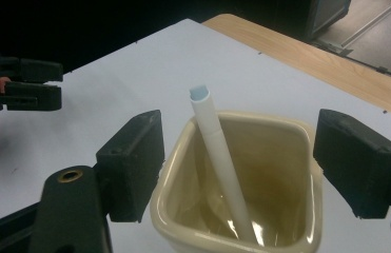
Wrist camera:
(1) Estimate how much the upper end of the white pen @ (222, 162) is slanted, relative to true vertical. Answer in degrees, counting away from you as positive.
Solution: 33
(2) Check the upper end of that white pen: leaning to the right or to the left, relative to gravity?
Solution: left
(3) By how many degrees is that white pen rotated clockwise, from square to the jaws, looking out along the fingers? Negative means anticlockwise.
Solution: -17
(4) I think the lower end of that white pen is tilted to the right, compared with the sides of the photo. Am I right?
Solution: yes
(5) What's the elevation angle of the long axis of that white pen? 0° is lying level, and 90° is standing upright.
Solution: 55 degrees
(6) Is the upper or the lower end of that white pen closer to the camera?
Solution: upper
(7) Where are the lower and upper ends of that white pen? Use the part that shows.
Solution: (250, 245) and (197, 86)
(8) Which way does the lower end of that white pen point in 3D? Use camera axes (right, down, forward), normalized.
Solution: x=0.32, y=0.91, z=0.24
